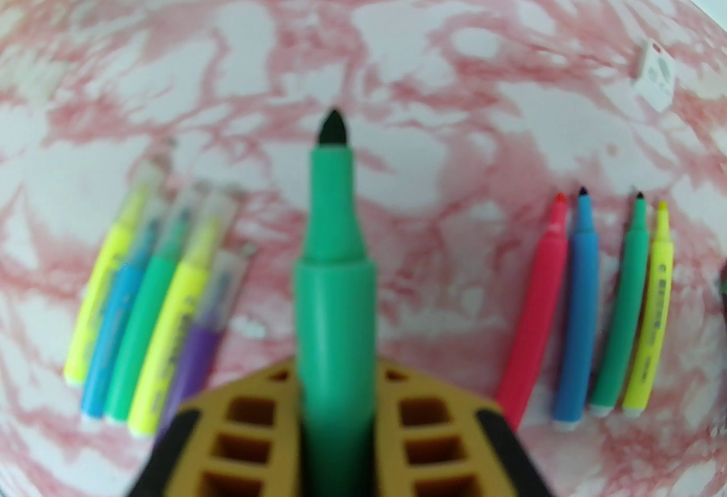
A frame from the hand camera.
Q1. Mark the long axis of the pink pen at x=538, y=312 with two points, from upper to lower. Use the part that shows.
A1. x=560, y=193 and x=500, y=426

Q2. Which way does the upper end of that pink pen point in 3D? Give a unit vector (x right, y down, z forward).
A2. (0.32, -0.93, 0.17)

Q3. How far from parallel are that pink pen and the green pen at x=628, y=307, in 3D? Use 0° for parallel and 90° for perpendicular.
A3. 1 degree

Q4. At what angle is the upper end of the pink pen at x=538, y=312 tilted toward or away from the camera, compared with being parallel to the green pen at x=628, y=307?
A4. 0 degrees

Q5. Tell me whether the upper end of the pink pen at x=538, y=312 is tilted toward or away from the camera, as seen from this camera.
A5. Away

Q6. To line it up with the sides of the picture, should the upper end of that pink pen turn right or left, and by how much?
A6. Turn it left by 15 degrees

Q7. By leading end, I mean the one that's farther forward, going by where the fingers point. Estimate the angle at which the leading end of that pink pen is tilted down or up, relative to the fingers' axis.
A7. Up by 44 degrees

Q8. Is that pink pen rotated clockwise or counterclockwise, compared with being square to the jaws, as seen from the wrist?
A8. Clockwise

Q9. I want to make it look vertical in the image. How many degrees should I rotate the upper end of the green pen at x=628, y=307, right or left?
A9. Turn it left by 10 degrees

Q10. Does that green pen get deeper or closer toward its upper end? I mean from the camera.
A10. Deeper

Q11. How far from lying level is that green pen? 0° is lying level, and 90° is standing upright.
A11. 2 degrees

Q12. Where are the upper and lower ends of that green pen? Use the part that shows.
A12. x=638, y=192 and x=599, y=417

